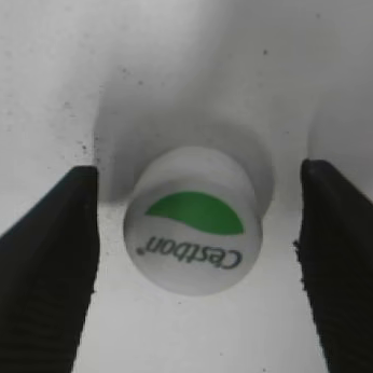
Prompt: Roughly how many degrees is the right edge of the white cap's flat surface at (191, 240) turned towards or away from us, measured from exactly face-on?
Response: 8 deg towards

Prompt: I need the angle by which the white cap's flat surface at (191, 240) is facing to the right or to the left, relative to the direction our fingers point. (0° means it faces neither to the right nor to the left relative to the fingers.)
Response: 7 deg left

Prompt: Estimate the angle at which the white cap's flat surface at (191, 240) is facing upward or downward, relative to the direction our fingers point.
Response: 6 deg up

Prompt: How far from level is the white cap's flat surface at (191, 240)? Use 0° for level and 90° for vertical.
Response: 0 deg

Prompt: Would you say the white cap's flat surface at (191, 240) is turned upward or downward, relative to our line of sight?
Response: down

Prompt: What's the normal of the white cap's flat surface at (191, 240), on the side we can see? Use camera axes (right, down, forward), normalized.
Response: (-0.12, 0.48, -0.87)

